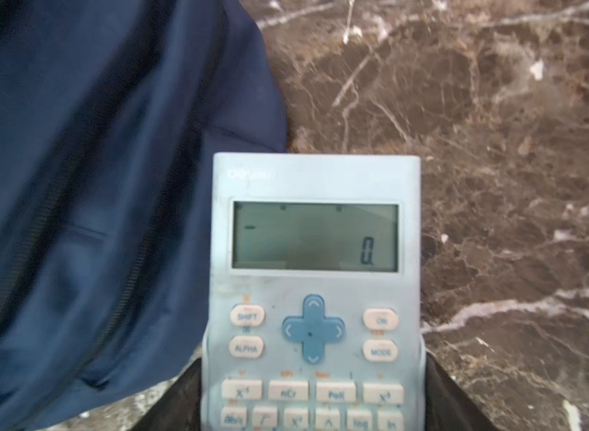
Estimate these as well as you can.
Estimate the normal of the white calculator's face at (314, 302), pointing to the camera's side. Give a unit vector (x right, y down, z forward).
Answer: x=-0.08, y=-0.10, z=-0.99
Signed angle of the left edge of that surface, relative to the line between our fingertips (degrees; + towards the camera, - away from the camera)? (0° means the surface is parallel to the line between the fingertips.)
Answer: -2
